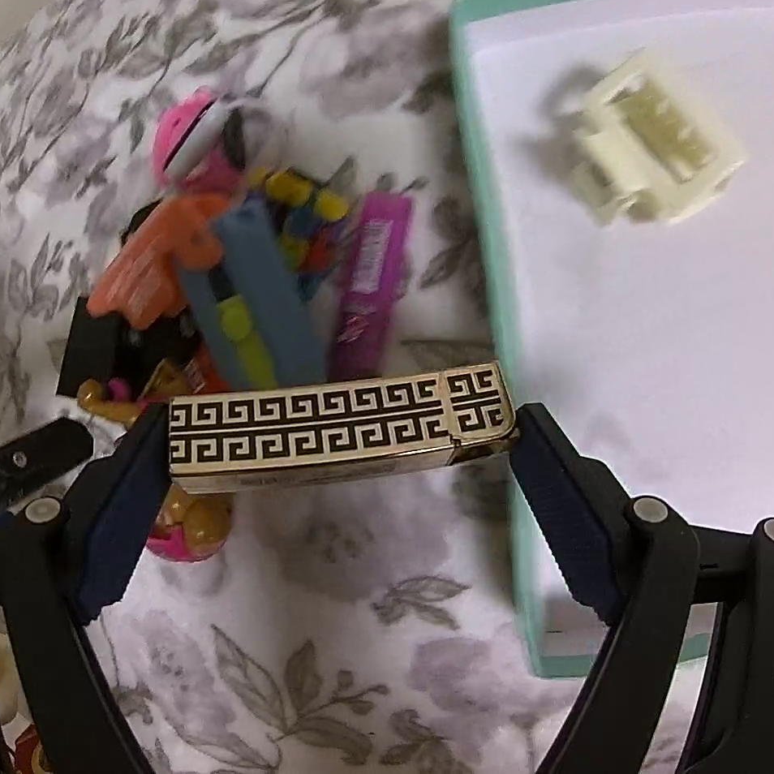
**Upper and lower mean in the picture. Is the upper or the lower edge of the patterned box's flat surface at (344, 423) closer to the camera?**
Lower

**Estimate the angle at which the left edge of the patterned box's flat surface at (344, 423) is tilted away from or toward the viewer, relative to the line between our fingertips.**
1° away

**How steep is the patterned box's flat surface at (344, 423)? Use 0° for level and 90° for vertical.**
32°

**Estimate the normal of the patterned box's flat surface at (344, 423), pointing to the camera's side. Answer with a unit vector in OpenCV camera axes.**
[0.06, -0.44, -0.90]

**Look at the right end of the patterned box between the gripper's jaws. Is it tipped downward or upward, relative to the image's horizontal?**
Up

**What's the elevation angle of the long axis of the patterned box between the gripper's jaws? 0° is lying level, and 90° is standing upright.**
26°

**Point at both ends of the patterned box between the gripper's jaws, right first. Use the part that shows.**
(513, 397) and (167, 457)

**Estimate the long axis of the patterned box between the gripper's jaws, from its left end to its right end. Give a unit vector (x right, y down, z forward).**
[0.97, -0.18, 0.14]

